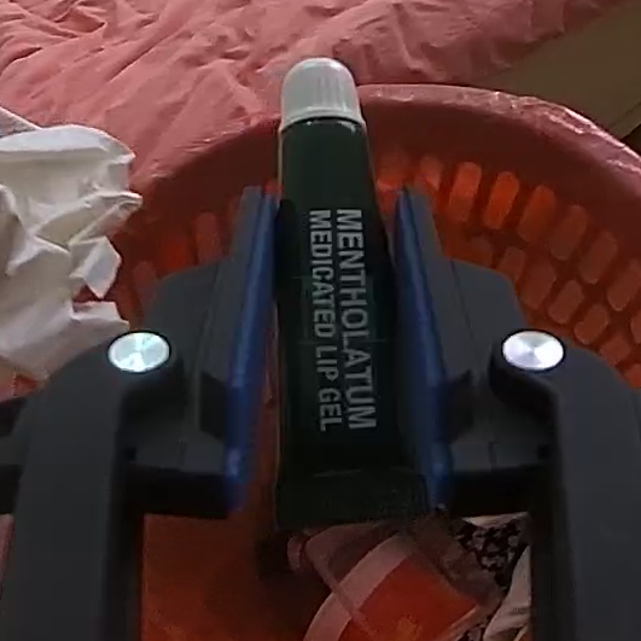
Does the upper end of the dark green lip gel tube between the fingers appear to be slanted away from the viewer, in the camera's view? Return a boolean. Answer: true
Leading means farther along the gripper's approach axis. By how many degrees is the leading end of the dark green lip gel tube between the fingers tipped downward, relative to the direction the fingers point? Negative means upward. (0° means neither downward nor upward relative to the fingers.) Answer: -28
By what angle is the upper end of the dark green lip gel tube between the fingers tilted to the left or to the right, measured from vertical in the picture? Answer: 3 degrees to the left
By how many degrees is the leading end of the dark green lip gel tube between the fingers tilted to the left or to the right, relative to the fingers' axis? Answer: 3 degrees to the left
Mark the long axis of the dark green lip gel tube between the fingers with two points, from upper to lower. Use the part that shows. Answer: x=324, y=58 and x=347, y=532
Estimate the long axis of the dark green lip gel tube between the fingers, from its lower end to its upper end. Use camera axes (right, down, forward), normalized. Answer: [-0.03, -0.90, 0.43]
